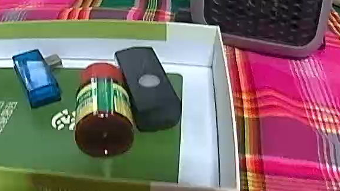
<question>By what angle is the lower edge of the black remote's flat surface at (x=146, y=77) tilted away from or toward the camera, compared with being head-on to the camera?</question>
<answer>toward by 54°</answer>
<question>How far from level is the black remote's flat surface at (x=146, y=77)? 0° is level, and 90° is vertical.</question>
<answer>2°</answer>
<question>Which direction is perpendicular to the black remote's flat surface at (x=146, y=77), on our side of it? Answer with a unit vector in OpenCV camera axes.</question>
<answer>(0.05, -0.78, -0.62)</answer>
